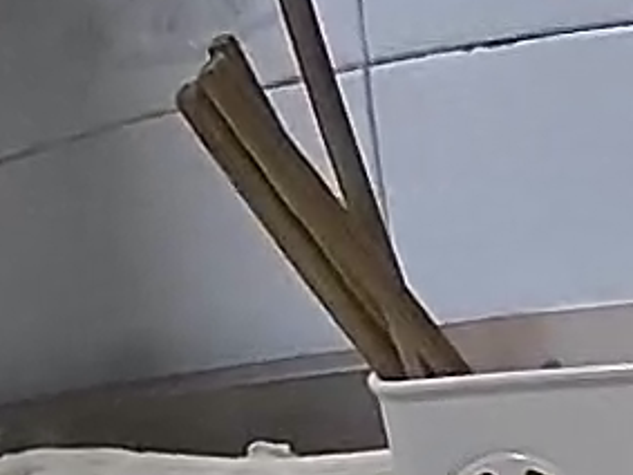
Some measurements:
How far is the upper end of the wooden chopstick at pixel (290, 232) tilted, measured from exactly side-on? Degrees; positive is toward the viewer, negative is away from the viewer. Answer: 8
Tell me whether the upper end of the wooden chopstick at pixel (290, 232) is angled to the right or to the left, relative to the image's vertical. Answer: To the left.
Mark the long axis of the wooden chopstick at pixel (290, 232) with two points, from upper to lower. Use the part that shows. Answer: (181, 88) and (401, 377)
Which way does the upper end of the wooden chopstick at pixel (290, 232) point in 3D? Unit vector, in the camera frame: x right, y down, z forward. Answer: (-0.60, -0.78, -0.16)
